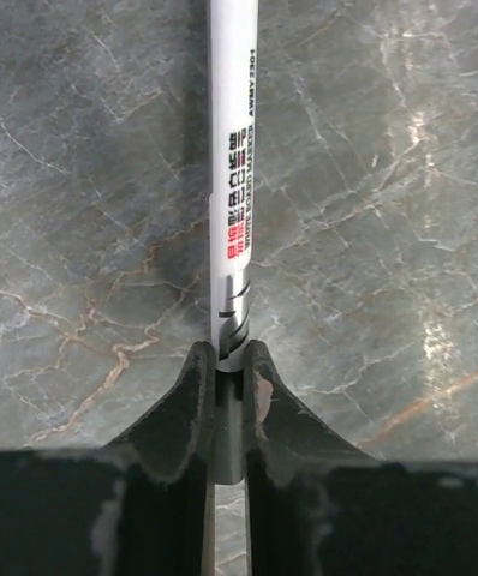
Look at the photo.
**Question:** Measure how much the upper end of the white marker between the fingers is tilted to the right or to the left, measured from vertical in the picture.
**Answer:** 1° to the right.

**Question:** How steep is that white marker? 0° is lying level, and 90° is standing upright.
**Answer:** 9°.

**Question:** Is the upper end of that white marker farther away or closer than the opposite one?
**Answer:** Closer.

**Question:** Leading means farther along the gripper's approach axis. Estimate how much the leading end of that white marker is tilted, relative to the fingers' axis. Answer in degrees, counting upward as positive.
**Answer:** 64

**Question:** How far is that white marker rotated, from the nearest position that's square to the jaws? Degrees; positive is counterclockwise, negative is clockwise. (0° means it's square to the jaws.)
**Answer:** -2

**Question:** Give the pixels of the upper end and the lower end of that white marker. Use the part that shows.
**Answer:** (235, 0) and (229, 371)

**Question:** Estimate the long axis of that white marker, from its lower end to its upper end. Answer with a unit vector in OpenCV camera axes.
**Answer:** (0.02, -0.91, -0.41)

